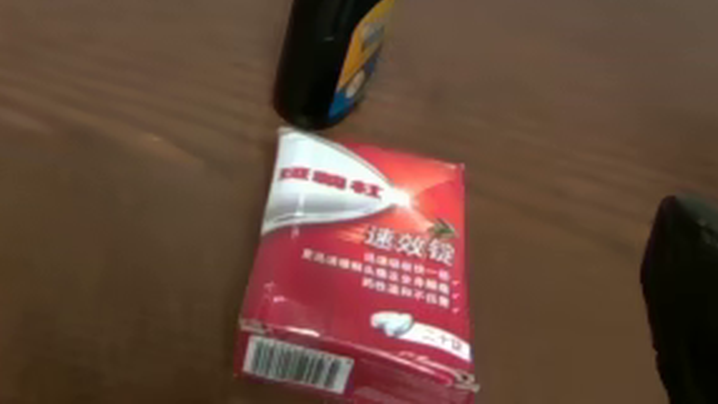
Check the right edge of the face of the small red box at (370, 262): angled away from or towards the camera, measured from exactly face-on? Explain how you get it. Normal (right, down, forward): (0.20, -0.65, -0.73)
Result: Away from the camera.
